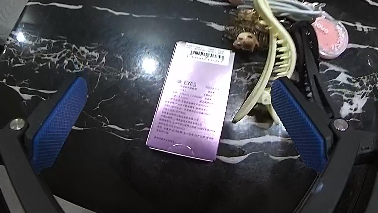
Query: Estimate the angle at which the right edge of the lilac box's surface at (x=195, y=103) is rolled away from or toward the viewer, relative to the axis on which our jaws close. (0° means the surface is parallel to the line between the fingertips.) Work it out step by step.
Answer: Normal (right, down, forward): [0.04, -0.19, -0.98]
Line between the fingertips: [1.00, -0.01, 0.07]
Result: 2 deg toward
